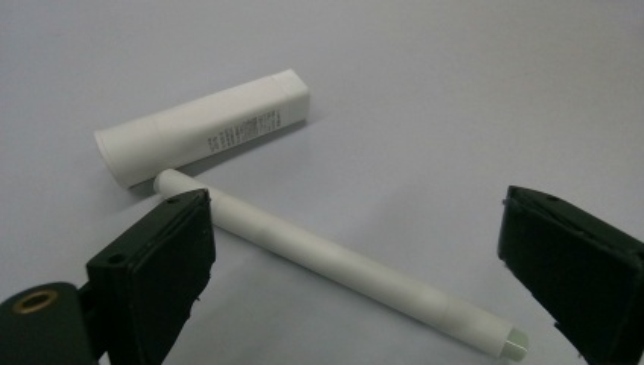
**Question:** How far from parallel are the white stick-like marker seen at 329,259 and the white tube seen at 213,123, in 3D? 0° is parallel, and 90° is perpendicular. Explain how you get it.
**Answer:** Ends: right 525,353; left 158,175
Axis, left to right (right, down, forward): x=0.90, y=0.40, z=-0.17
Other ends: right 308,90; left 105,162
Other axis, left to right: x=0.82, y=-0.41, z=0.41
Result: 60°

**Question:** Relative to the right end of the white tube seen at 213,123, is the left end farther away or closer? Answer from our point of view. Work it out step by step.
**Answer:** Ends: left 105,162; right 308,90
Axis, right to left (right, down, forward): x=-0.82, y=0.41, z=-0.41
Result: closer

